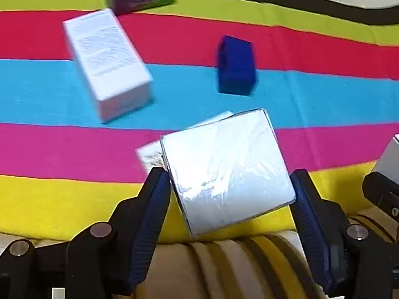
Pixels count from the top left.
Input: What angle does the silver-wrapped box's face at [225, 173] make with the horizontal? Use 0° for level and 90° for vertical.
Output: 16°.
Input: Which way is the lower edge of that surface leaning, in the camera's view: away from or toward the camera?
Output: Toward.
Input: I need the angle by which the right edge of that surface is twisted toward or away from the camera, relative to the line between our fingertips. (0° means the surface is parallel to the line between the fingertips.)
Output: 1° away.
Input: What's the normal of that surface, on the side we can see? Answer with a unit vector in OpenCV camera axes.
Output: [-0.05, -0.31, -0.95]
